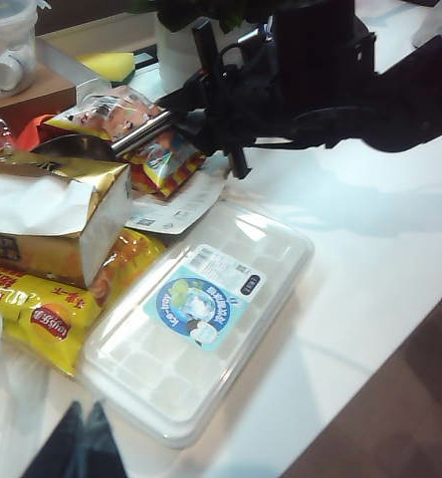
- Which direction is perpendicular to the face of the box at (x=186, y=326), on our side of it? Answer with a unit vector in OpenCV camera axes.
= [0.17, -0.70, -0.69]
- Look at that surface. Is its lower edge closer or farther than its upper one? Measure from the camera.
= Closer.
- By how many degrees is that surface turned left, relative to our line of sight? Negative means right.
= -9
